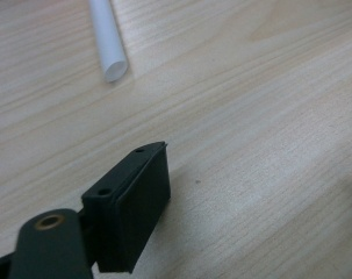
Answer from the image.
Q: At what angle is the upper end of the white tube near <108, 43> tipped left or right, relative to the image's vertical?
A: 13 deg left
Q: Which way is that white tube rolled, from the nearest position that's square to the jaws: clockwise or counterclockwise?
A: counterclockwise
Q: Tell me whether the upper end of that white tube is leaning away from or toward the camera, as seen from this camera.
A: away
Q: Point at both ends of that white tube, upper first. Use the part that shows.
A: <98, 0> and <117, 81>
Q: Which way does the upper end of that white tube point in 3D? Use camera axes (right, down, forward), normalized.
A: x=-0.26, y=-0.81, z=0.53
